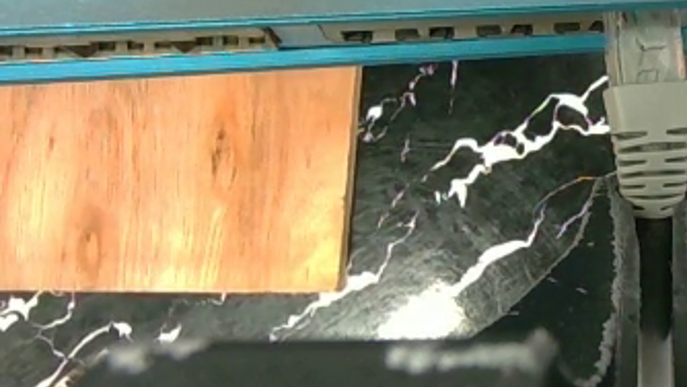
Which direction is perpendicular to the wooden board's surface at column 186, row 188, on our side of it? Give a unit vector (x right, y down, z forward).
(-0.20, -0.02, -0.98)
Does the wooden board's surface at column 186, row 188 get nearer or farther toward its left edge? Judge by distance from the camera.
farther
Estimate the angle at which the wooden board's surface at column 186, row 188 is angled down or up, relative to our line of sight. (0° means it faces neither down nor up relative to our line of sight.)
up by 2°
